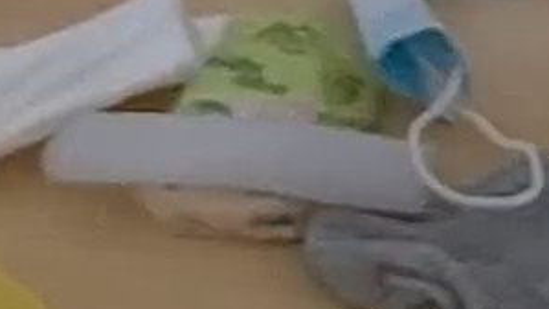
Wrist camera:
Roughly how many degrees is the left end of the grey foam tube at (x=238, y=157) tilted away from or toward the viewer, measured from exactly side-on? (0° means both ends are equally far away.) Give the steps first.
Ends: left (x=44, y=138); right (x=431, y=172)
Axis, right to left (right, down, forward): (-0.95, -0.08, 0.31)
Result: Away by 20°
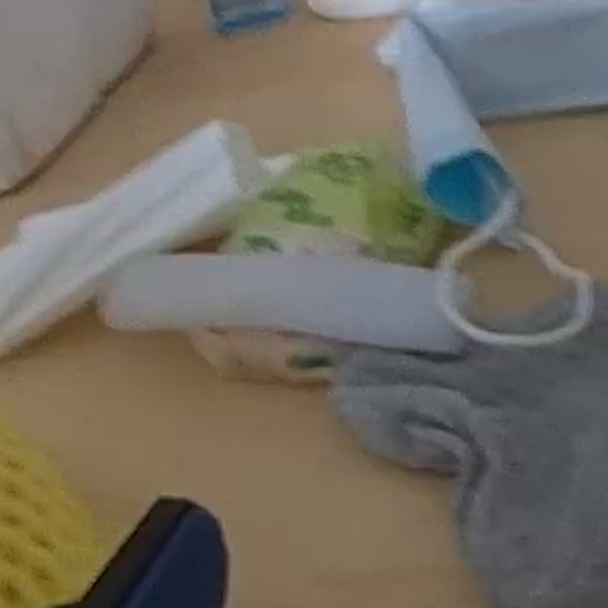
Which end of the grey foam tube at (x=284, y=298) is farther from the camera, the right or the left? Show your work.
Ends: right (x=469, y=310); left (x=100, y=284)
Axis, left to right (right, down, forward): (0.85, 0.06, -0.53)
Result: Left
